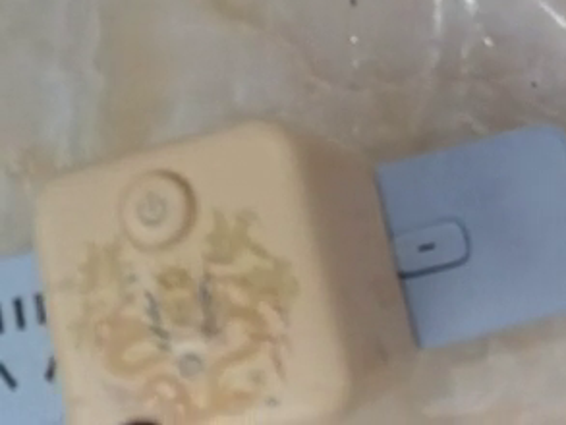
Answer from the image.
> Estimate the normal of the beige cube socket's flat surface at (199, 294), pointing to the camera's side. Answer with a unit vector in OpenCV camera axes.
(-0.32, -0.05, -0.95)
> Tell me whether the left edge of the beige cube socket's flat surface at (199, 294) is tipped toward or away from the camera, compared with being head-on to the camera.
away from the camera
